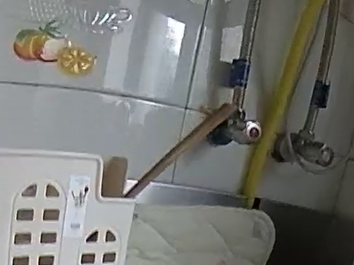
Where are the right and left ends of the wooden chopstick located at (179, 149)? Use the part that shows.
(234, 104) and (126, 198)
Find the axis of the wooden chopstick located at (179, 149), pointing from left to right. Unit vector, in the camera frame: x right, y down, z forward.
[0.72, -0.69, -0.03]
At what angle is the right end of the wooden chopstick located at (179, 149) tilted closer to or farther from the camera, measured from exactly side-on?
3 degrees closer
